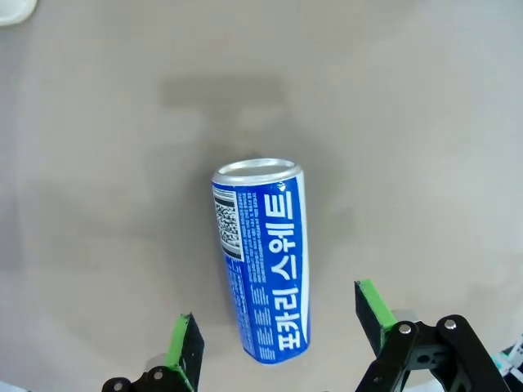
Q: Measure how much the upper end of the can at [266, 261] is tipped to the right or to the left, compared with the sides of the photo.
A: to the left by 7 degrees
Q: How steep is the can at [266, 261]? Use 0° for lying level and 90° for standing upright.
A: 2 degrees
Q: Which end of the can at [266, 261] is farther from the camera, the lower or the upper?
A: the lower end
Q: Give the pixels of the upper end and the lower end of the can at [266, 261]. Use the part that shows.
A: [254, 159] and [278, 363]
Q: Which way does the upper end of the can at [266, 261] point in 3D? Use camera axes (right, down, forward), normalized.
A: x=-0.11, y=-0.95, z=-0.28
